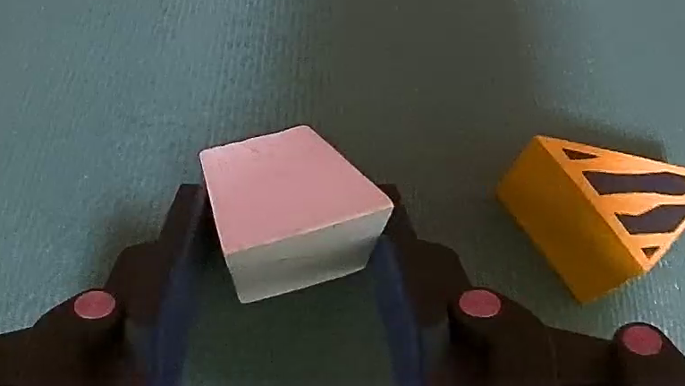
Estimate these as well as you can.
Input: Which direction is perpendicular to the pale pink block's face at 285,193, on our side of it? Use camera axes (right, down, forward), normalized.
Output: (-0.09, -0.84, -0.53)
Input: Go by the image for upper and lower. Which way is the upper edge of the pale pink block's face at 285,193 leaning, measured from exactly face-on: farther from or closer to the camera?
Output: farther from the camera
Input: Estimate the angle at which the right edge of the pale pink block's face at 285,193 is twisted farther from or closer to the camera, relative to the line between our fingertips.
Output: closer to the camera by 8 degrees
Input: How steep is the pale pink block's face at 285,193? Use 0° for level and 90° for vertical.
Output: 36 degrees
